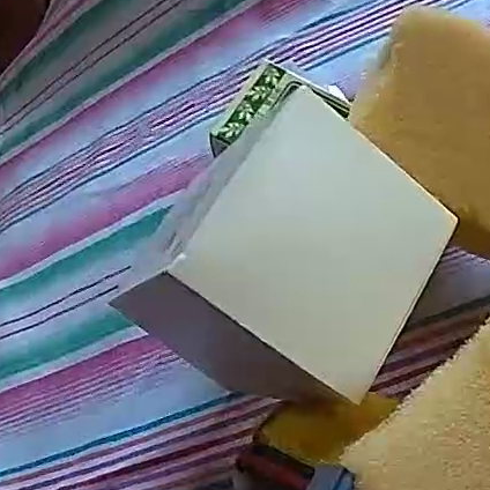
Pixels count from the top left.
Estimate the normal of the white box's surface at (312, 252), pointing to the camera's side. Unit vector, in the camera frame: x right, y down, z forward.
x=0.27, y=-0.21, z=-0.94
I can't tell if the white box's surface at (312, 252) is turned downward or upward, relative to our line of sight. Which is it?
up
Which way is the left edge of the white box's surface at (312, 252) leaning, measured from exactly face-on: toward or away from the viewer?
toward
